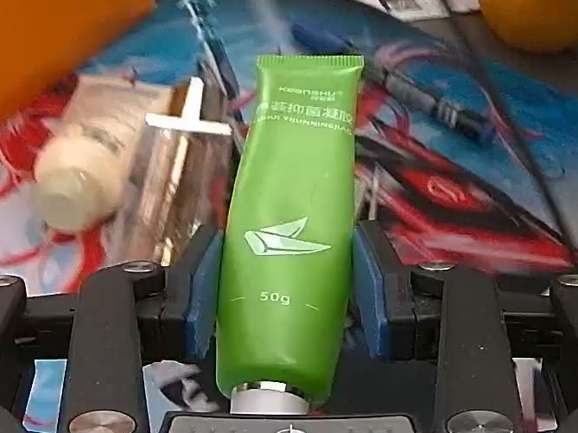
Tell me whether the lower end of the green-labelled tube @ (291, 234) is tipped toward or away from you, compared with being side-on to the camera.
Toward.
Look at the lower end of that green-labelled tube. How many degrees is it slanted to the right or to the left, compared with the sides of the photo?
6° left.
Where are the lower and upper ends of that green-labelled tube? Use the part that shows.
(271, 416) and (310, 51)
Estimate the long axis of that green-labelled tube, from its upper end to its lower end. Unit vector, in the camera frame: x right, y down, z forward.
(-0.09, 0.81, -0.58)
